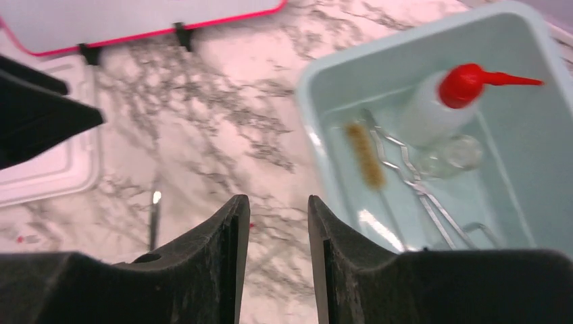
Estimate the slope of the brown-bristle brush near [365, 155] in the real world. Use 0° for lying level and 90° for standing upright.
3°
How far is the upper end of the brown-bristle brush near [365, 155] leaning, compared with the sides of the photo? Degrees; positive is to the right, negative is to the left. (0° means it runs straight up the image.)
-21
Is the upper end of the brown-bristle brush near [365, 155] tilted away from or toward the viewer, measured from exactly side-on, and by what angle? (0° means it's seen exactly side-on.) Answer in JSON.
{"direction": "away", "degrees": 4}
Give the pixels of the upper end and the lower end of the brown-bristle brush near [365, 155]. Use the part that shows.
[353, 122] and [378, 189]
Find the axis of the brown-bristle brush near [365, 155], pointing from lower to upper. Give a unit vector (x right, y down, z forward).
(-0.32, -0.94, 0.14)
